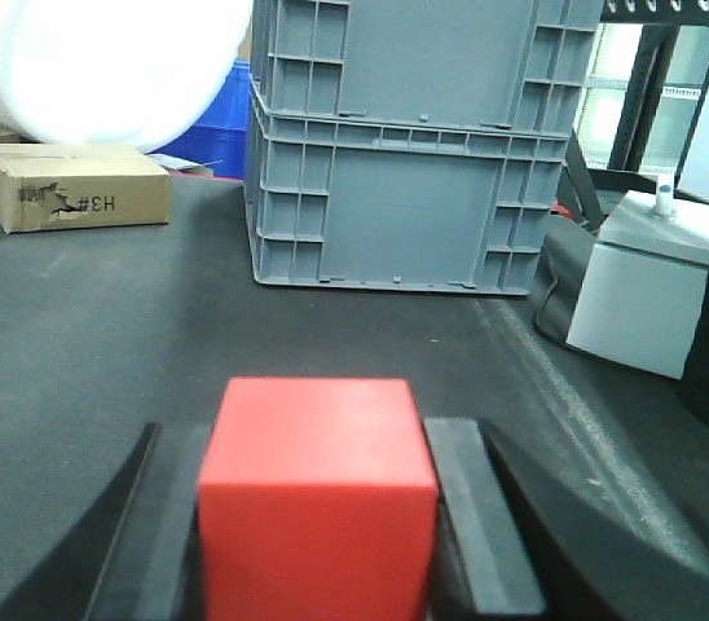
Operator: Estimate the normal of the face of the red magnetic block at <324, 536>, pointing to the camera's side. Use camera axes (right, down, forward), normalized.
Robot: [0.06, 0.31, -0.95]
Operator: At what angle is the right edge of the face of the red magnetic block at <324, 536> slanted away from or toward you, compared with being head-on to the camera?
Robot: 1° away
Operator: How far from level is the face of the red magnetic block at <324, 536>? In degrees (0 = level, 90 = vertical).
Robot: 83°
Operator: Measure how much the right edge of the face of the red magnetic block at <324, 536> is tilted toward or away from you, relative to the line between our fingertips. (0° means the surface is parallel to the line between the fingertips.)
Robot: 1° toward
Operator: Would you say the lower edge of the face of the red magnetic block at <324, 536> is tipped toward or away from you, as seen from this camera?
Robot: away
